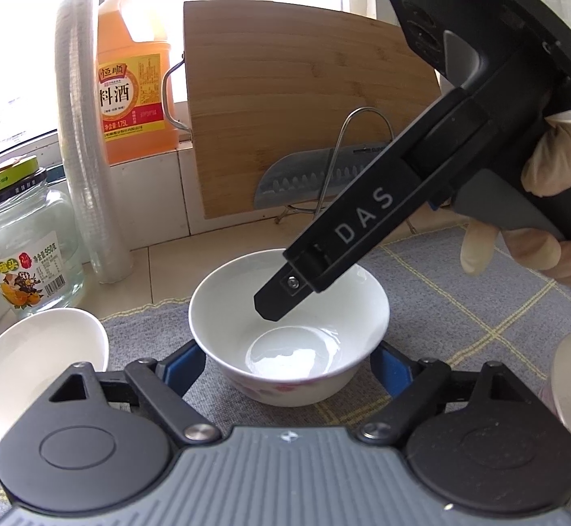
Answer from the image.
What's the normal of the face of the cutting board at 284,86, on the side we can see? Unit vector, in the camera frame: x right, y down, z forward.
[0.36, 0.10, -0.93]
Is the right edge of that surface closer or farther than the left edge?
farther
